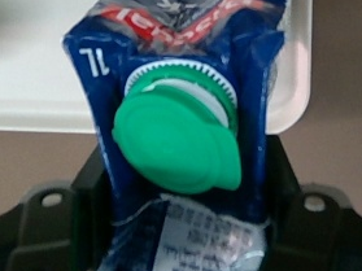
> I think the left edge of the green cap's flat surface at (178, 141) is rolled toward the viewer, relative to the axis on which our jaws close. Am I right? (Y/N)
N
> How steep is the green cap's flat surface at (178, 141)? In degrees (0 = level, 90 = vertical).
12°
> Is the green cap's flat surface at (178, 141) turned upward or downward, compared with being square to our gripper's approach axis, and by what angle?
12° downward
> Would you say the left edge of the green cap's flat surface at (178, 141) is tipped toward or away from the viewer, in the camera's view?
away from the viewer
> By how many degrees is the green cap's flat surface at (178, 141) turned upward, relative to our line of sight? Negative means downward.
-38
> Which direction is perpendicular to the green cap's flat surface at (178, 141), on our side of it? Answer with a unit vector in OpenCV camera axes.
x=-0.32, y=0.57, z=-0.75
